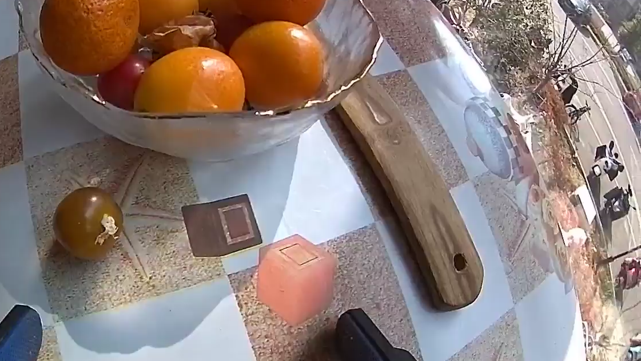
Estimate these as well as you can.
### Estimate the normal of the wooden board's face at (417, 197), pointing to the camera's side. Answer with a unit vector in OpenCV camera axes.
(0.33, -0.40, -0.86)

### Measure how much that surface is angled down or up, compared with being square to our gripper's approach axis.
34 degrees up.

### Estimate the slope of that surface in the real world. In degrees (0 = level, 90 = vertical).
1 degree.

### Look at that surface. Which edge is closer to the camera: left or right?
Left.

